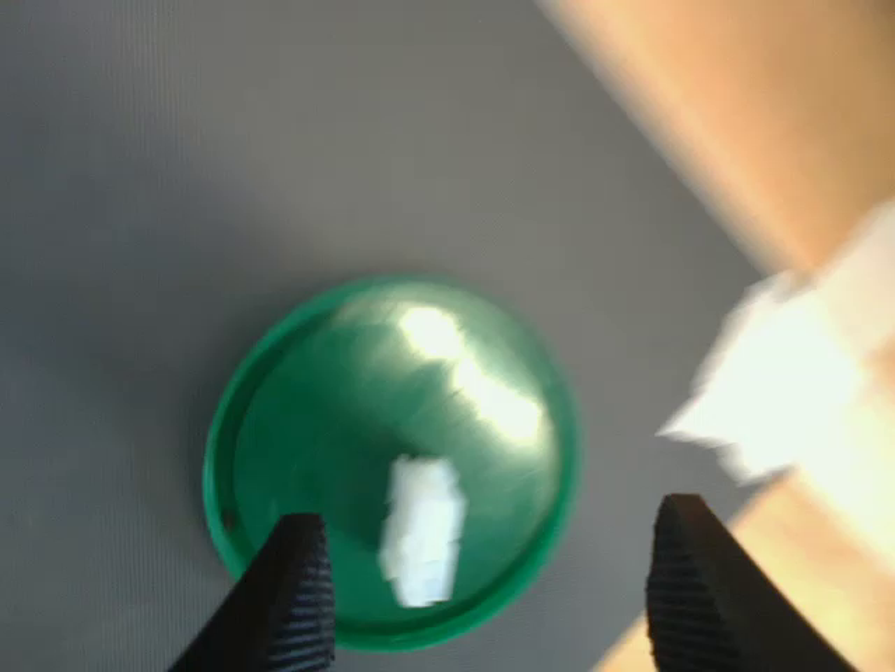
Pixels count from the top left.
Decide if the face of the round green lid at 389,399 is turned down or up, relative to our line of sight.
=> Down.
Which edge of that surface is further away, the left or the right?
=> Right.
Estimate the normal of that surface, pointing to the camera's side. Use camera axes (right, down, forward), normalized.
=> x=0.22, y=0.20, z=-0.95
